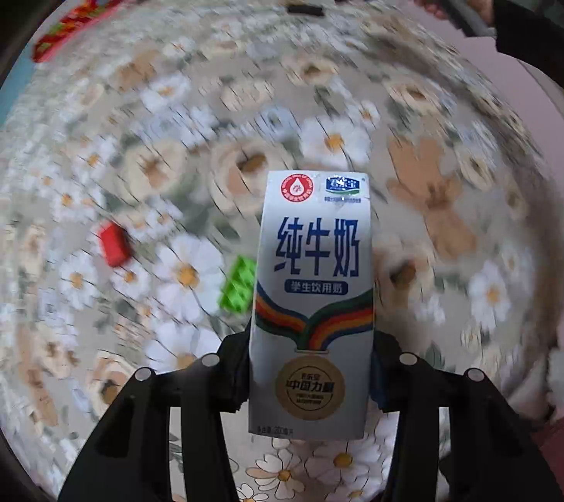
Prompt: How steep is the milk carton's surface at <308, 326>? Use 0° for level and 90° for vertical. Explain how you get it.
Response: Normal (right, down, forward): [-0.11, -0.29, -0.95]
Up: [0.00, -0.24, -0.97]
Result: 7°

